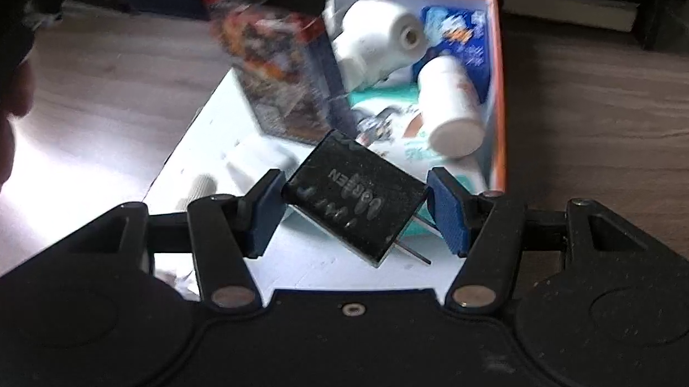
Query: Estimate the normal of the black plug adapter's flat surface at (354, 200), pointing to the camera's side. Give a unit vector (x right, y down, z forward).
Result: x=-0.01, y=-0.37, z=-0.93
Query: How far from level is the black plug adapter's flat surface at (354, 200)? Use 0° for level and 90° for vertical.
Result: 13 degrees.
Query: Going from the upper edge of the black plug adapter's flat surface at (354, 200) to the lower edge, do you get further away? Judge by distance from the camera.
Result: No.
